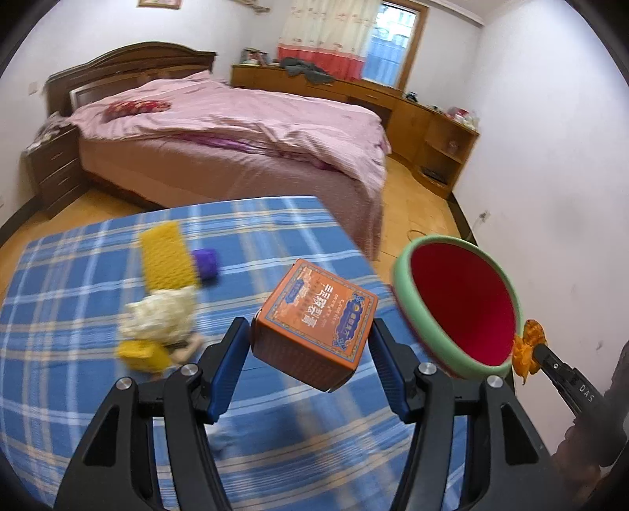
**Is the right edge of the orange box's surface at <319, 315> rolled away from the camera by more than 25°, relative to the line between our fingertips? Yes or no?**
no

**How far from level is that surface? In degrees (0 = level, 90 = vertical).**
8°

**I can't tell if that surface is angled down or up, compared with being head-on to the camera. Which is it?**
up

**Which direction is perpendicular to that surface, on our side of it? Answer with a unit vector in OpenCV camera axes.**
(0.25, -0.63, -0.74)

